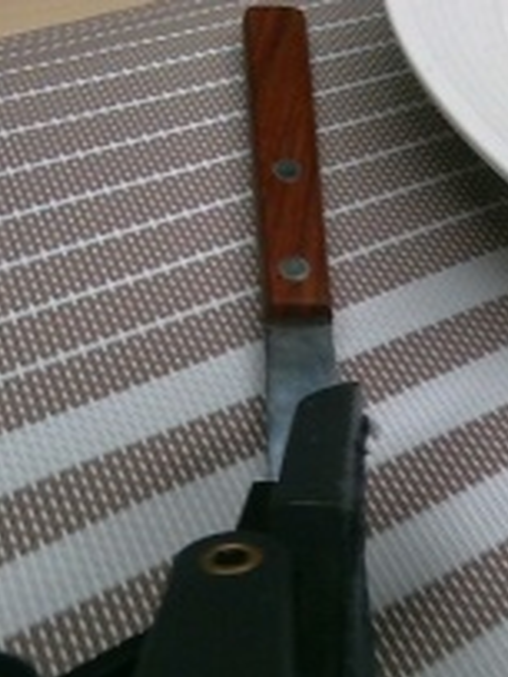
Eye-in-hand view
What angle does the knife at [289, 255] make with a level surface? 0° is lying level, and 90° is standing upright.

4 degrees

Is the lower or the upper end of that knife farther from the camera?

the upper end

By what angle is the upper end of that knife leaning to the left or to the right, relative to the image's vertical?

2 degrees to the left

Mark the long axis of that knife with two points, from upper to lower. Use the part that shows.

[280, 8] and [297, 475]

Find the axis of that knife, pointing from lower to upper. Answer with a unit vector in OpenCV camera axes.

(0.00, -0.86, 0.52)

